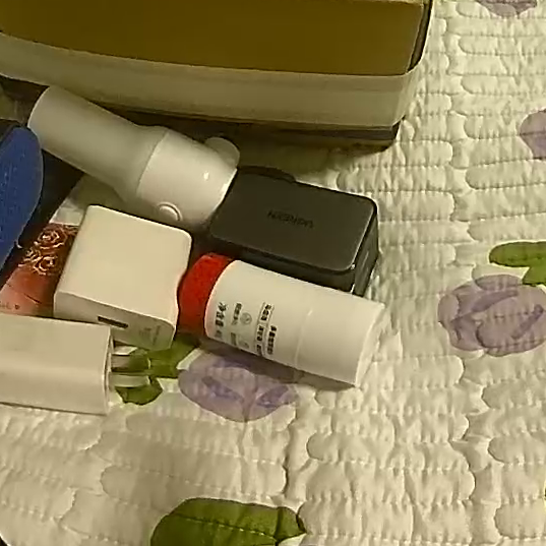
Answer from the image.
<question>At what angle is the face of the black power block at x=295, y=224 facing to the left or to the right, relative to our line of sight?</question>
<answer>left by 6 degrees</answer>
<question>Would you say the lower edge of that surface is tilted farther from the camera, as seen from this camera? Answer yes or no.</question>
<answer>no</answer>
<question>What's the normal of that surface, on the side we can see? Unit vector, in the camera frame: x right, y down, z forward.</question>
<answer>[-0.12, -0.45, -0.89]</answer>
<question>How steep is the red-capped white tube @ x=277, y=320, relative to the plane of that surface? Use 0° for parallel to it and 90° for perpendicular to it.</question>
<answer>0 degrees</answer>
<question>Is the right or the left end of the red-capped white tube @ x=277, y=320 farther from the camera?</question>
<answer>left</answer>
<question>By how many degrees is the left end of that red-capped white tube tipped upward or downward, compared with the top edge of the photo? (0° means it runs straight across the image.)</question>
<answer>up by 18 degrees</answer>
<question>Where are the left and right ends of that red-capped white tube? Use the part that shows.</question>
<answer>x=180, y=285 and x=376, y=348</answer>
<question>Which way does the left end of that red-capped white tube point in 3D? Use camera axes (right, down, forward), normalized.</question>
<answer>[-0.92, -0.30, 0.27]</answer>
